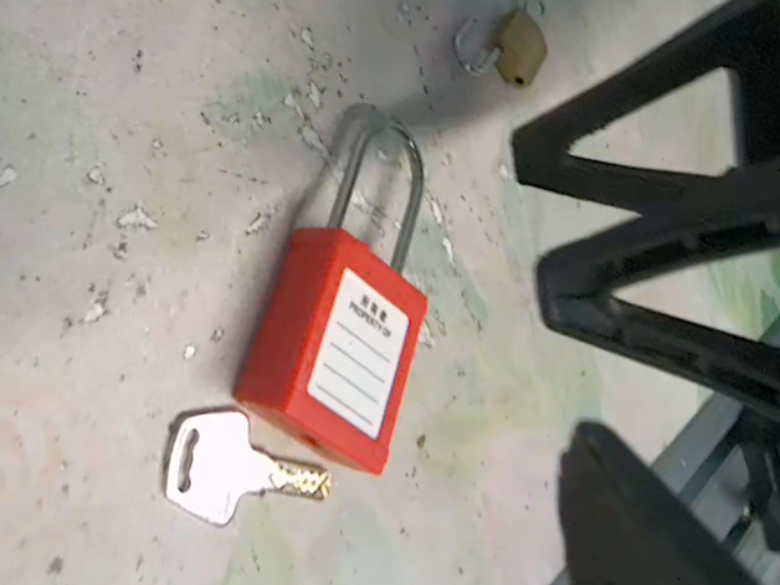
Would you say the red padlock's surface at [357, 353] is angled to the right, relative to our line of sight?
Yes
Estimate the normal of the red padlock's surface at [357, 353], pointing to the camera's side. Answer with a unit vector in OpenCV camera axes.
(0.73, 0.04, -0.68)
